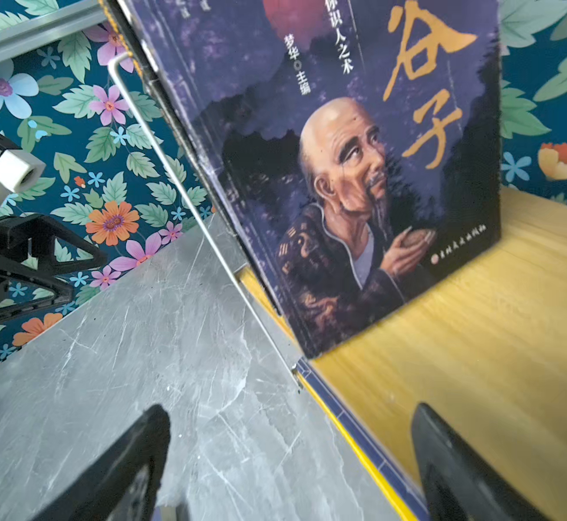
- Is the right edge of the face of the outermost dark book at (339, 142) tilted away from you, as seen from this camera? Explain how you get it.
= Normal (right, down, forward): x=0.28, y=0.36, z=-0.89
Result: yes
